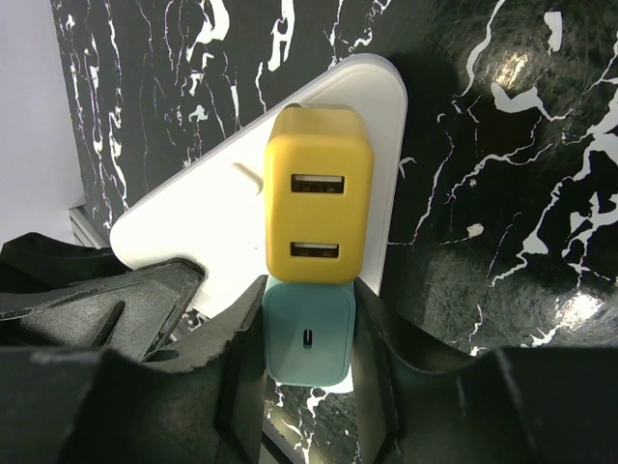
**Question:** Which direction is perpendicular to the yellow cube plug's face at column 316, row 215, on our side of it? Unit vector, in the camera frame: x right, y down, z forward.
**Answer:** (-0.06, 0.44, -0.90)

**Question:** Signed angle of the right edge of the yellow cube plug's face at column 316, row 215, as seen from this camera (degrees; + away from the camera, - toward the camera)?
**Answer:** -3

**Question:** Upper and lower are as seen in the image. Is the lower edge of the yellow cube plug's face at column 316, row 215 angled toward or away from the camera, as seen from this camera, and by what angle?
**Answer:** 24 deg away

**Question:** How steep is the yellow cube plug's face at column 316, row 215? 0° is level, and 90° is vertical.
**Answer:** 38 deg

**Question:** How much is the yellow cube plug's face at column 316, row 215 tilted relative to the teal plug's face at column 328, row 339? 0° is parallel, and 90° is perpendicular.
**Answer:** 5 deg

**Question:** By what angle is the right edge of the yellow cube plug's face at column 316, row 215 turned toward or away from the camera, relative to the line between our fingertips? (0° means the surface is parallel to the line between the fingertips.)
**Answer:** 3 deg toward

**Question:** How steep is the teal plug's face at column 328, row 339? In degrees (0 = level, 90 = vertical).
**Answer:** 41 deg

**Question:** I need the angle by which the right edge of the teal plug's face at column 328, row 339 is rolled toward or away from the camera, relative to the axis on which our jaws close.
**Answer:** 1 deg toward

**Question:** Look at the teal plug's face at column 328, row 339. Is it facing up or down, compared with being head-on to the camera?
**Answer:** down

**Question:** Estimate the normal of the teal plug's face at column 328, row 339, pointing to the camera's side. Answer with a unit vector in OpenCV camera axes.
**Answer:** (-0.03, 0.37, -0.93)

